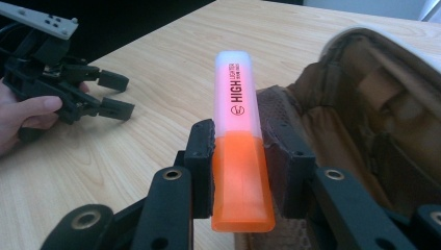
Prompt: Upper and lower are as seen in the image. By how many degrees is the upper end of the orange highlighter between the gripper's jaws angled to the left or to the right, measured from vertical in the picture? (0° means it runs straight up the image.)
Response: to the left by 2°

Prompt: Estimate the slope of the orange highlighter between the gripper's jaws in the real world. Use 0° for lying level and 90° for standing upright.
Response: 7°

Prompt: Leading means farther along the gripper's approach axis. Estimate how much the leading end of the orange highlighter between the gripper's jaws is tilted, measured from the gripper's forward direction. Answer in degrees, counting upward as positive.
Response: 34

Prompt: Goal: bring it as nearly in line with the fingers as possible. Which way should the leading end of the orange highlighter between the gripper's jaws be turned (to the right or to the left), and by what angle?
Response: turn it to the left by 1°

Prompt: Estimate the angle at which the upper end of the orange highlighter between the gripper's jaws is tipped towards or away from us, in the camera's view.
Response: away from us by 41°

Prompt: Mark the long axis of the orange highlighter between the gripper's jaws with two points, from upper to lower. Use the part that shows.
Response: (234, 50) and (241, 232)

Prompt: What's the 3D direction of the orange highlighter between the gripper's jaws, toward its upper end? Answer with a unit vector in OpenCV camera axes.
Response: x=0.01, y=-0.79, z=0.62

